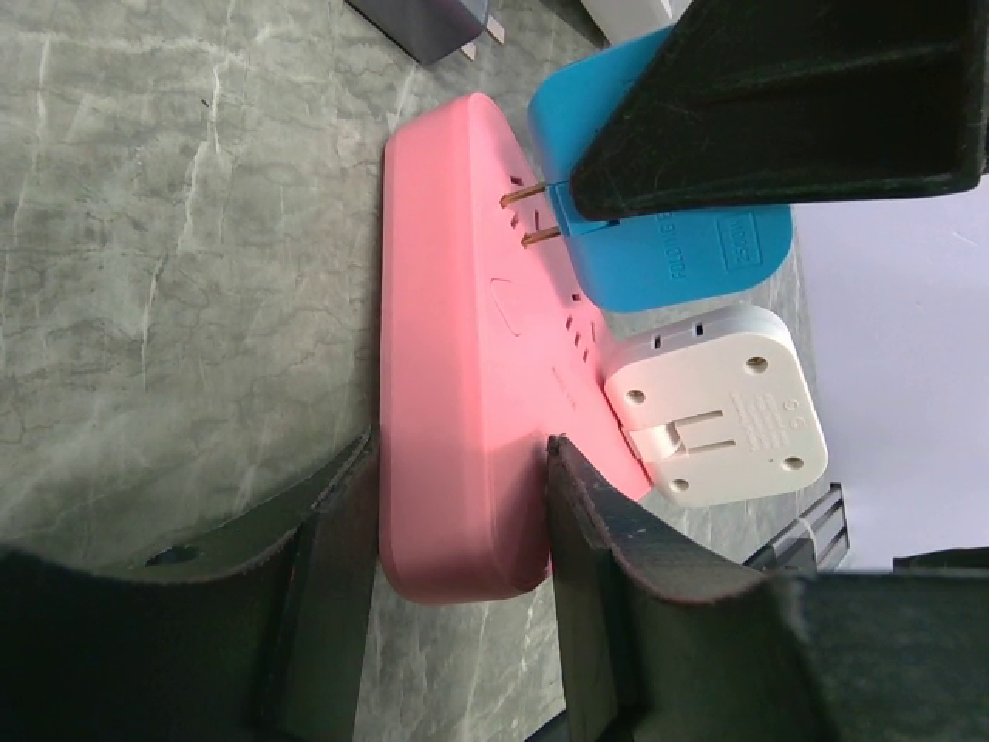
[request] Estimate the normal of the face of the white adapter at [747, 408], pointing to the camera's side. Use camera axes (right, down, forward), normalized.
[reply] [-0.28, 0.59, -0.76]
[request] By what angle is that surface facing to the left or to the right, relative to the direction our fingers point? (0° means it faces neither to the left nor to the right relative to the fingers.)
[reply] Left by 16 deg.
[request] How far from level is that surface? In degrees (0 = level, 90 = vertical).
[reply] 79 deg.
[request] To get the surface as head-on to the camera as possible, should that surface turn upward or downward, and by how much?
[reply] Turn it up by 39 deg.
